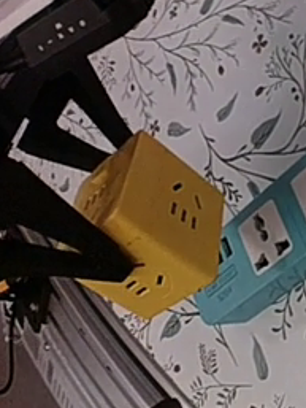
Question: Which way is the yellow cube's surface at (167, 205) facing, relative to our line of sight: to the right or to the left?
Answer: right

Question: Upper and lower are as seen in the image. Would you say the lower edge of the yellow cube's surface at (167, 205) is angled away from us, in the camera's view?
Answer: no

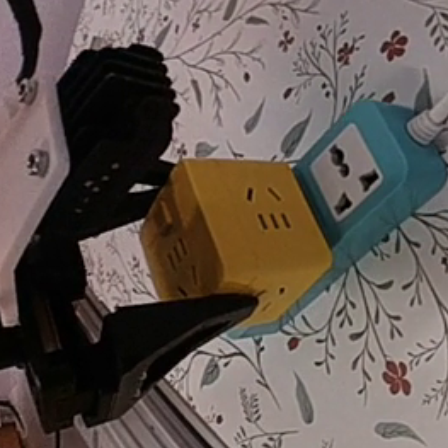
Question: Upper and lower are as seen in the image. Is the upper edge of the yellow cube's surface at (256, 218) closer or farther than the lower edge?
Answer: farther

